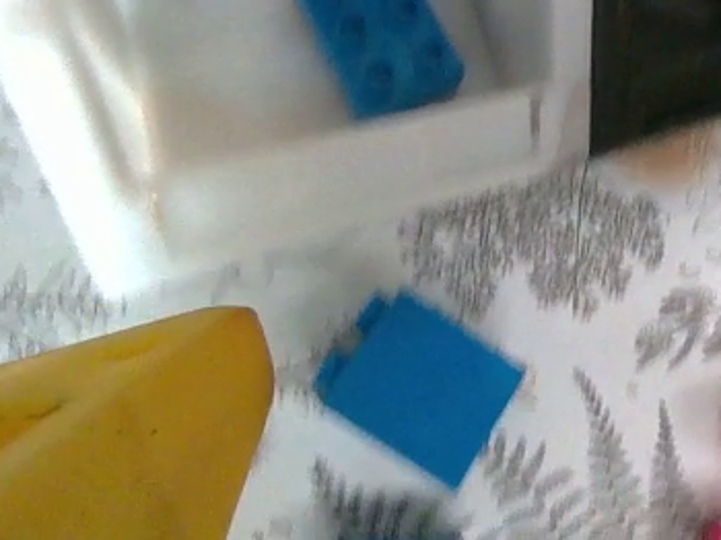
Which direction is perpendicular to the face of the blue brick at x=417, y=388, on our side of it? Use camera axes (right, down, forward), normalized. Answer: (0.02, -0.14, -0.99)
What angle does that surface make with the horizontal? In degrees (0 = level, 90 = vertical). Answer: 1°.
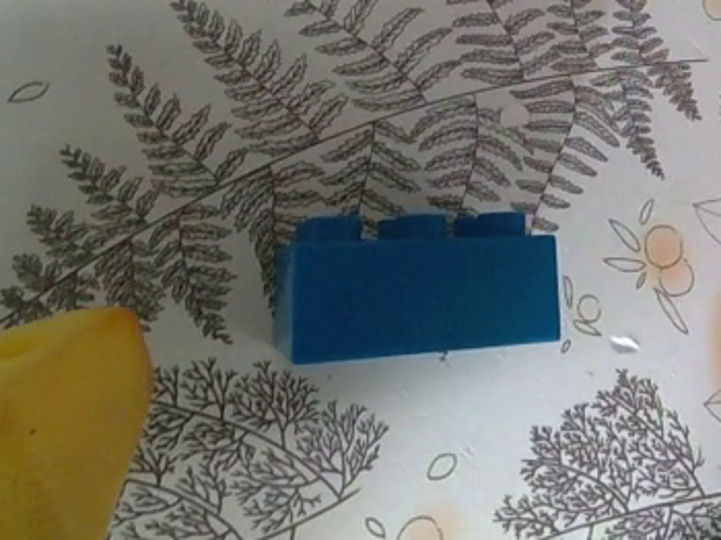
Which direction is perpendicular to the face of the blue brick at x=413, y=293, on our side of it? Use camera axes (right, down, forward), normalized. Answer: (0.20, 0.03, -0.98)
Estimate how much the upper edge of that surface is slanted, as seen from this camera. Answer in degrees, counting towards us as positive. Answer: 3
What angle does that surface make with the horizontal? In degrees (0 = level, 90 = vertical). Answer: 1°.
